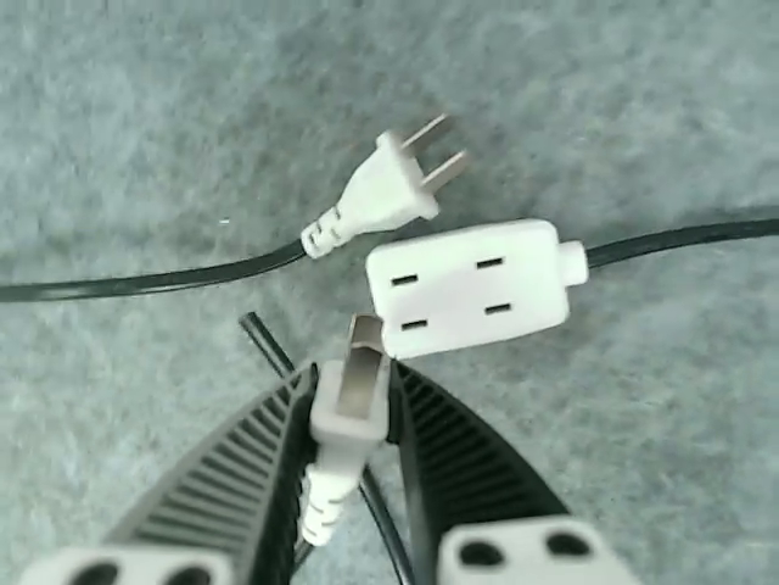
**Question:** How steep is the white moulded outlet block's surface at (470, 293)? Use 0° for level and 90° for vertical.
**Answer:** 1 degree

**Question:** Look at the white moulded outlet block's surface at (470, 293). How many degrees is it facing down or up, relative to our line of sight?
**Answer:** 13 degrees down

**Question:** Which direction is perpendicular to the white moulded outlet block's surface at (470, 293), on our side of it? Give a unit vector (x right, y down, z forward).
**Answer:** (-0.13, 0.22, -0.97)

